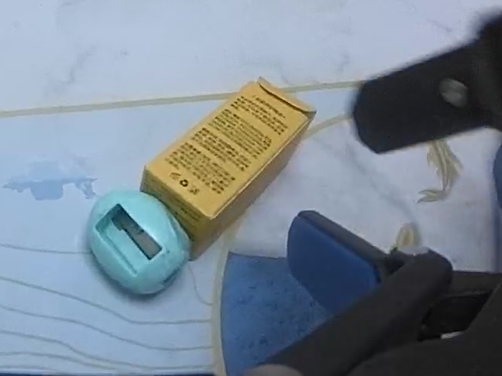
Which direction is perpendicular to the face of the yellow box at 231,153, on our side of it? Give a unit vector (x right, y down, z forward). [0.27, -0.58, -0.77]
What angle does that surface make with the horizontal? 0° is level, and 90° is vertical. 1°.
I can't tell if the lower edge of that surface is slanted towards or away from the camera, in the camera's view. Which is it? Towards the camera.
